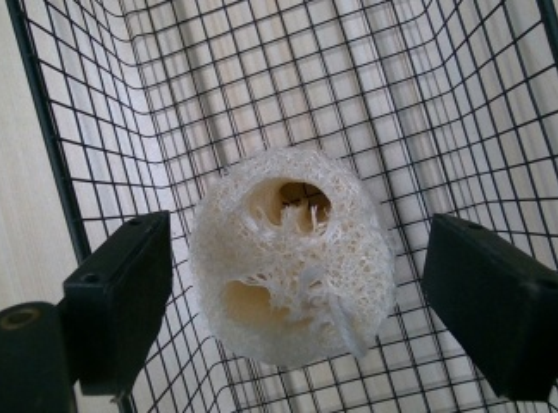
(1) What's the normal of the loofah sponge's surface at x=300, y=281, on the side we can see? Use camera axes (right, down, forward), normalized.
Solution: (-0.12, -0.04, -0.99)
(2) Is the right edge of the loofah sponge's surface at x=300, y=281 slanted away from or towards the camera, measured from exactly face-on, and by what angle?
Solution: towards by 4 degrees
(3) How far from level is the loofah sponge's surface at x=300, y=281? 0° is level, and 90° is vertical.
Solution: 4 degrees
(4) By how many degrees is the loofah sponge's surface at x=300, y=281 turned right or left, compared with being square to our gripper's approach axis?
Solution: left by 11 degrees
